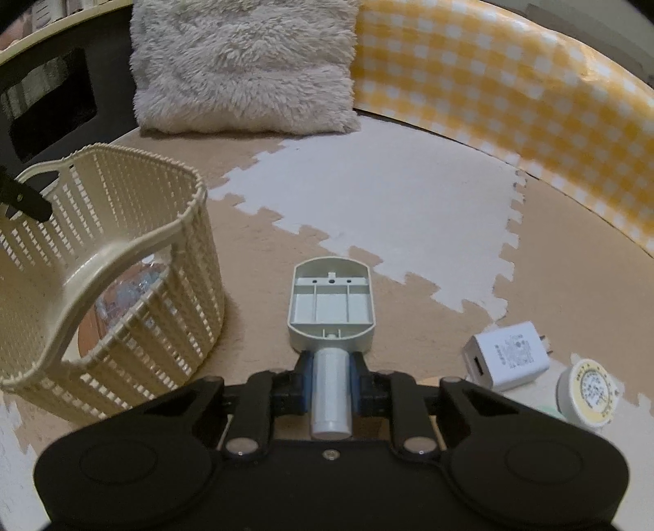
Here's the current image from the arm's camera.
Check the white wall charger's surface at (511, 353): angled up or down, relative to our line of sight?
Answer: Up.
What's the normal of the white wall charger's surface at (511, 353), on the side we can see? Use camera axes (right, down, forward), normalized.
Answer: [-0.03, -0.66, -0.75]
